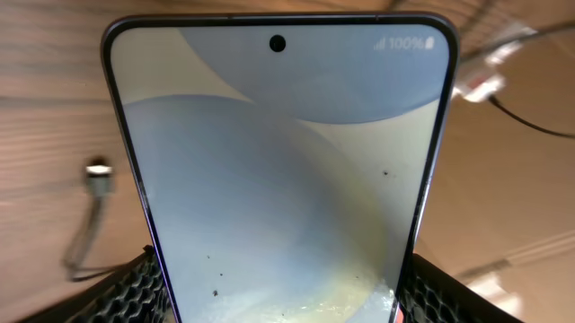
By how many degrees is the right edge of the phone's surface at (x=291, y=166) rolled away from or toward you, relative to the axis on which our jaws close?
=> 1° toward me
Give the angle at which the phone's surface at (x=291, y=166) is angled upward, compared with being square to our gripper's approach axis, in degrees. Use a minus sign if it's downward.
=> -1
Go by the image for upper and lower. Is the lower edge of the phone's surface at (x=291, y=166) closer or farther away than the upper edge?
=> farther away
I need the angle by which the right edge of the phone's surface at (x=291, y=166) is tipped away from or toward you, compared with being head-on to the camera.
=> 0°
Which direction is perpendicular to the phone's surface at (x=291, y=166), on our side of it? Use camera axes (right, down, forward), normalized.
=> x=-0.02, y=0.45, z=-0.89
